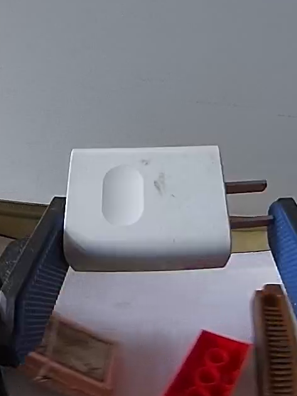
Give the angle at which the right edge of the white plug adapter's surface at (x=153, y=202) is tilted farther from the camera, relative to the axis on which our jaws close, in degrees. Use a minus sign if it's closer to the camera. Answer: -1
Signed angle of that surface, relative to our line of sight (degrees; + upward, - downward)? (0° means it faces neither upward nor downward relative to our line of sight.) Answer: 25
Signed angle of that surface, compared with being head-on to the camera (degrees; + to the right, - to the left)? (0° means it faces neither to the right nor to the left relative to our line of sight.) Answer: -2
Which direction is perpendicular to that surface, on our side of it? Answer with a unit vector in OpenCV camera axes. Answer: x=-0.05, y=-0.43, z=-0.90
